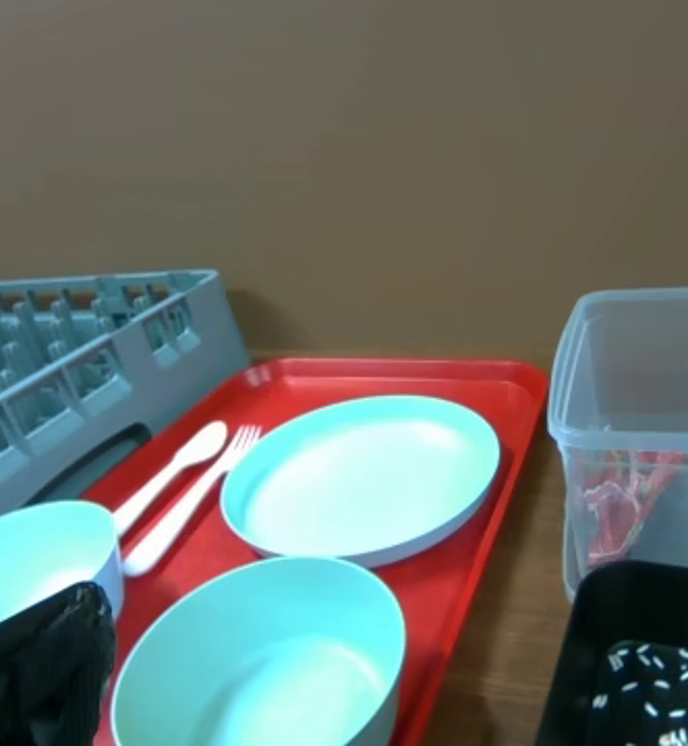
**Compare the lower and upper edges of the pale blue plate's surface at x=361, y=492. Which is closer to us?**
the lower edge

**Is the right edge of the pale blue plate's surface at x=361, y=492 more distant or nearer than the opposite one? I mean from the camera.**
nearer

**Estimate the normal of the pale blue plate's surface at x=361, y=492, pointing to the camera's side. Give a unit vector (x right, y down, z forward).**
x=-0.19, y=-0.89, z=-0.42

